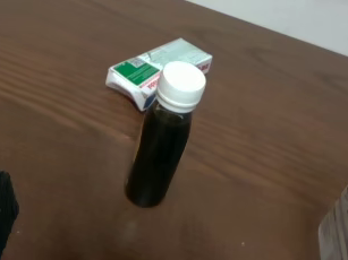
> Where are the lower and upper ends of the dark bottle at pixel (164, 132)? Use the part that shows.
(141, 206) and (186, 63)
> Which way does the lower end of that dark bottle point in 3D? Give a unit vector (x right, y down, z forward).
[-0.26, 0.78, 0.57]
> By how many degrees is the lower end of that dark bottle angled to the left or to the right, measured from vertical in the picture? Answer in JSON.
{"direction": "left", "degrees": 18}
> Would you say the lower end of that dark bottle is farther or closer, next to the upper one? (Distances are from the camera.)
farther
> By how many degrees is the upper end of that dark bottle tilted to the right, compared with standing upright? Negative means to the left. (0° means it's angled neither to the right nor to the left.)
-2
